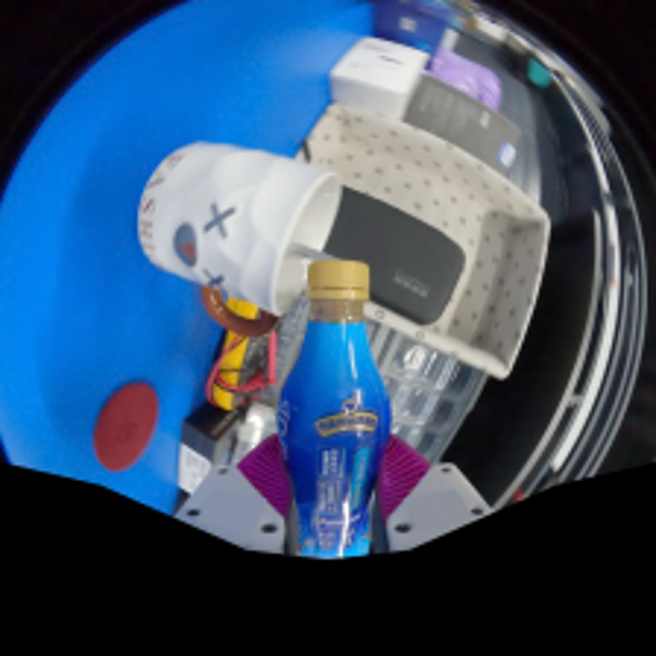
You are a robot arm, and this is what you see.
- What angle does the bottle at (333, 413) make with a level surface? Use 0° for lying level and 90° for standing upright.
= 23°
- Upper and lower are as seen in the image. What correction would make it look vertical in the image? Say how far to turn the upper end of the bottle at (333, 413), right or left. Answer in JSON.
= {"turn": "left", "degrees": 1}
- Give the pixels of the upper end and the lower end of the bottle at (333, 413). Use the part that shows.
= (334, 261) and (330, 558)
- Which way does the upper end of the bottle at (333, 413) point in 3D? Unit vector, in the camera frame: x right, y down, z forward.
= (0.01, -1.00, 0.05)
